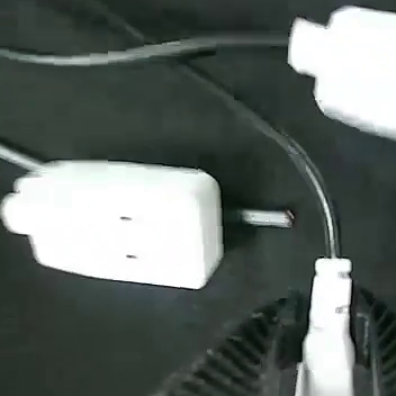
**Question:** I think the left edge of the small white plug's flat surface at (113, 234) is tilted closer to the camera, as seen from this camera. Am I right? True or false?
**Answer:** False

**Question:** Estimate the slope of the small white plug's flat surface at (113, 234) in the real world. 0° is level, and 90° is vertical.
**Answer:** 1°

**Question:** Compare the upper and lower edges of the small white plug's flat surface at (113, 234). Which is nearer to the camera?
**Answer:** Upper

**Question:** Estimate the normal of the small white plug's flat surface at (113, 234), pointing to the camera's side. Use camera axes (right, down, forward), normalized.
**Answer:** (-0.31, 0.32, -0.90)

